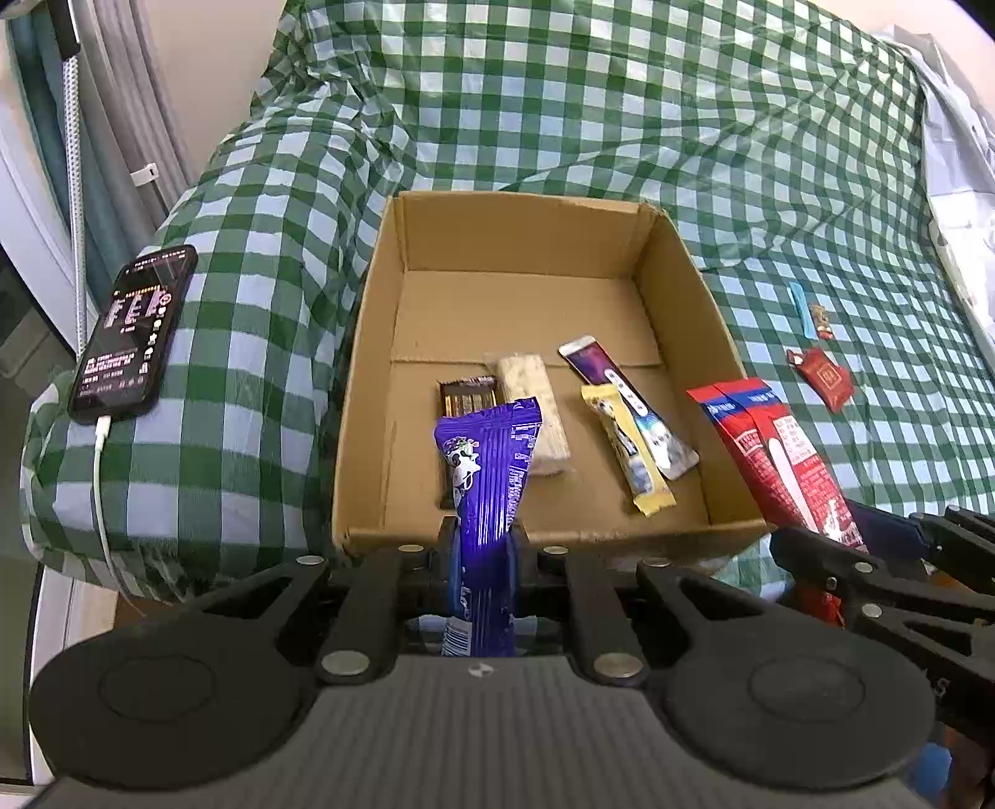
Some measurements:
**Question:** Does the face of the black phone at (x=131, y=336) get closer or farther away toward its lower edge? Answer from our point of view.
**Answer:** closer

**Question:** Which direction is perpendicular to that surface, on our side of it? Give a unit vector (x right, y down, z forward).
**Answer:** [0.12, -0.56, -0.82]

